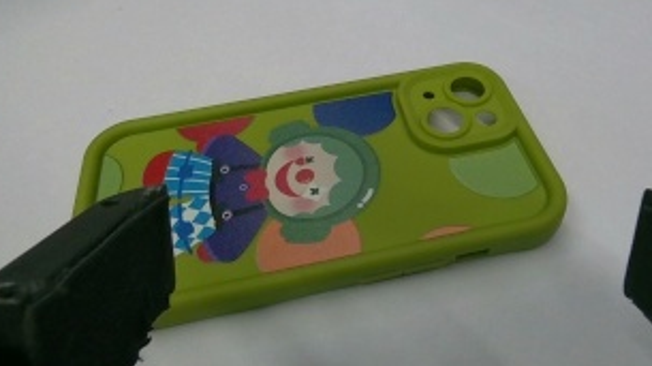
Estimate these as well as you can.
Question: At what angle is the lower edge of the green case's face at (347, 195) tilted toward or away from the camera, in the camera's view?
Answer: 33° toward the camera

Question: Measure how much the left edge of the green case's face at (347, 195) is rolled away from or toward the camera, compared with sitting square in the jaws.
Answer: 3° away from the camera

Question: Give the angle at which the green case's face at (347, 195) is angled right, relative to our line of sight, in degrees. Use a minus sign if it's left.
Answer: -4

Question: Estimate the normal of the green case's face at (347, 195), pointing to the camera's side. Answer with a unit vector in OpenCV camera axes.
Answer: [-0.09, -0.57, -0.82]

